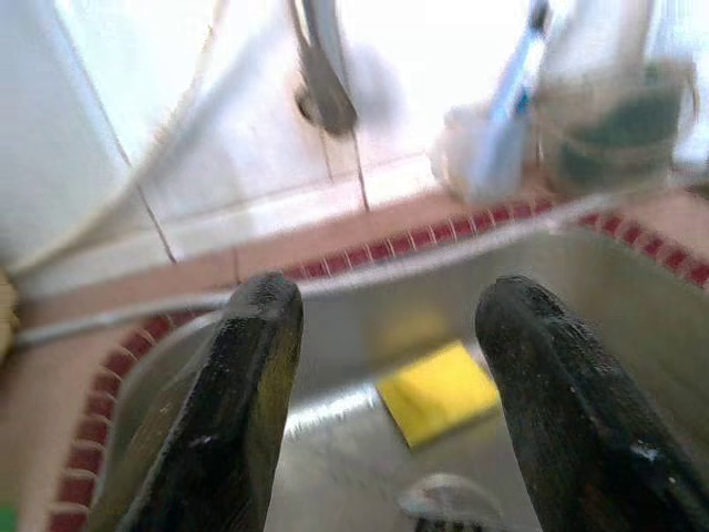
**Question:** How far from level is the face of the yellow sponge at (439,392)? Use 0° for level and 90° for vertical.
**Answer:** 14 deg

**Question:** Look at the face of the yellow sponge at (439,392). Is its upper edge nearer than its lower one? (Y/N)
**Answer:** N

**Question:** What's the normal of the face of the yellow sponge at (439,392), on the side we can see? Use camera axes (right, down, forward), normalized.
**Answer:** x=-0.15, y=-0.63, z=-0.76

